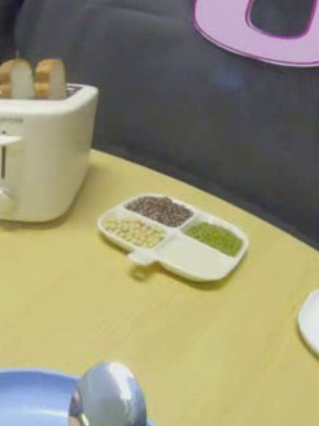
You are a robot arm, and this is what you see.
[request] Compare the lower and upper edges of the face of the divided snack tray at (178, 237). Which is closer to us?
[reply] the lower edge
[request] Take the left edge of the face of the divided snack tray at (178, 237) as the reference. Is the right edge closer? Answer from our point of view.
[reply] no
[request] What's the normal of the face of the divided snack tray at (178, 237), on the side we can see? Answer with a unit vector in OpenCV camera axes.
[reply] [0.26, -0.83, -0.48]
